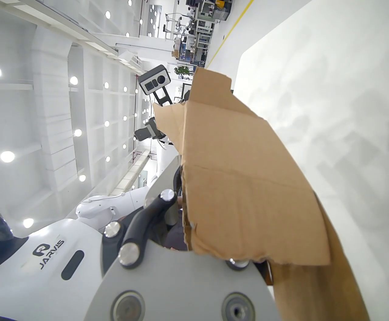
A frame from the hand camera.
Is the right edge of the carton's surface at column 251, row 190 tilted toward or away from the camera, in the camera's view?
Away
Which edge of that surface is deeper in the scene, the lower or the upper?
Upper
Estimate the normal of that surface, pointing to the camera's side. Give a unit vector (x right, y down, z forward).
(0.20, -0.60, -0.78)
